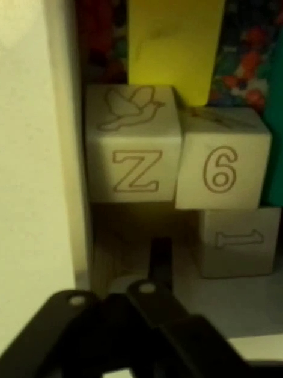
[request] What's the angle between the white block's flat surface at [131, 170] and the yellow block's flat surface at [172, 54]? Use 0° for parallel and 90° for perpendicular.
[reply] 5 deg
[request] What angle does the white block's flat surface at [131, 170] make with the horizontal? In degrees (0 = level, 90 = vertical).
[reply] 7 deg
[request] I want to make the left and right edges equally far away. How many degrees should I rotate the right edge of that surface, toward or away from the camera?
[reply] Turn it toward the camera by 7 deg
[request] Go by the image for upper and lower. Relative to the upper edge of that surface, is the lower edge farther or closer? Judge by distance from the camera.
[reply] Farther
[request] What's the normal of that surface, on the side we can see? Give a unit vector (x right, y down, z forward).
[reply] [0.12, 0.52, -0.85]
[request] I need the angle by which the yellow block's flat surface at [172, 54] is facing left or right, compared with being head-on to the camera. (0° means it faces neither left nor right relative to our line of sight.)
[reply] Right by 7 deg
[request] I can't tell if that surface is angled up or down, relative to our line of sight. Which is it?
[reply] Down
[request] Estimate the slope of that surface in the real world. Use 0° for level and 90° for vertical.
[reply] 4 deg
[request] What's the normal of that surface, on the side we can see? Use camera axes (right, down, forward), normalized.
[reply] [0.05, 0.47, -0.88]
